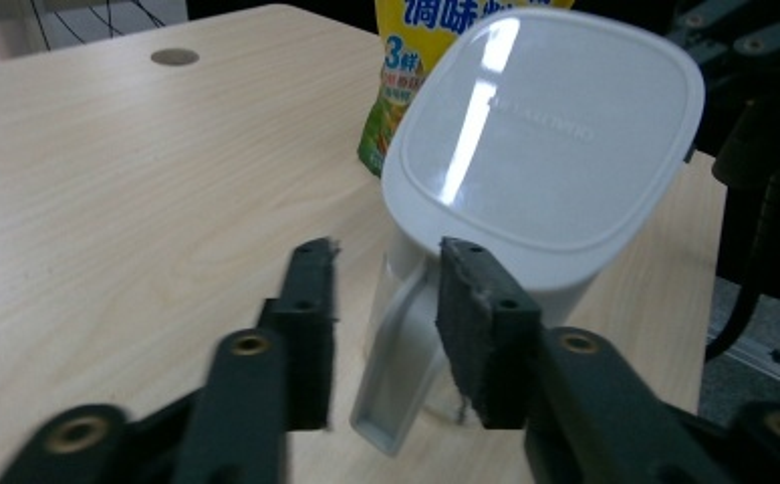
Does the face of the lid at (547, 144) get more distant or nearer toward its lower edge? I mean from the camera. Nearer
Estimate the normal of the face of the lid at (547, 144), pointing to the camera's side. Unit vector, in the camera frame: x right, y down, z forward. (-0.14, -0.32, -0.94)
